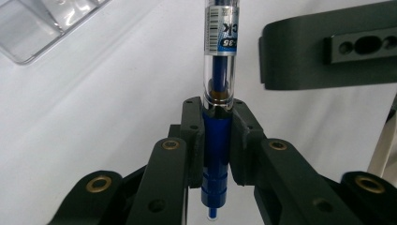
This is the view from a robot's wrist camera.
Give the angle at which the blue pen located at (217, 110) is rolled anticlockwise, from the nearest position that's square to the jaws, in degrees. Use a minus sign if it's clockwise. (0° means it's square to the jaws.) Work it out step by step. Ends: upper (221, 0); lower (213, 220)
Axis, lower to upper (right, down, forward): (0.02, -0.98, -0.17)
Fingers: (0.00, -0.30, 0.95)
Result: -1
